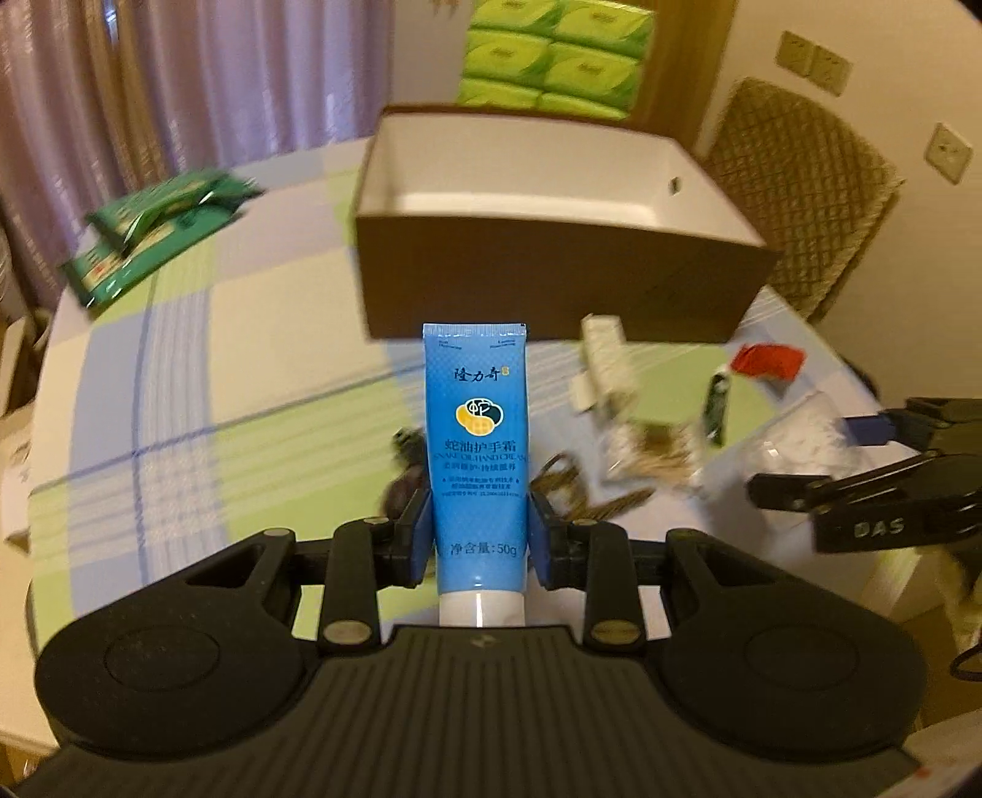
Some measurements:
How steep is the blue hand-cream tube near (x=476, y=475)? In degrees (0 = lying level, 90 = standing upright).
30°

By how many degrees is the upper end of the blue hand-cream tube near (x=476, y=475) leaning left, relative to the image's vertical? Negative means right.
5

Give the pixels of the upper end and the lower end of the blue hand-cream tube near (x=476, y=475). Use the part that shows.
(x=464, y=322) and (x=490, y=627)

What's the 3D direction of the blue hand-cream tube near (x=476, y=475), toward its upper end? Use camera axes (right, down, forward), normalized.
[-0.08, -0.99, 0.09]

